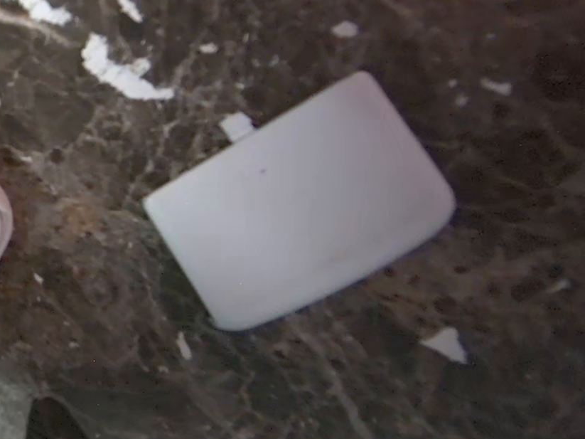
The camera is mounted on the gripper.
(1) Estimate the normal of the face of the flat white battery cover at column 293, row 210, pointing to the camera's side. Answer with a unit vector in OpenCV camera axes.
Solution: [0.44, 0.15, -0.89]
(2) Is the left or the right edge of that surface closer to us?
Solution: Left.
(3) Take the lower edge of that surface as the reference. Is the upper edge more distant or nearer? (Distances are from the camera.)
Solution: Nearer.
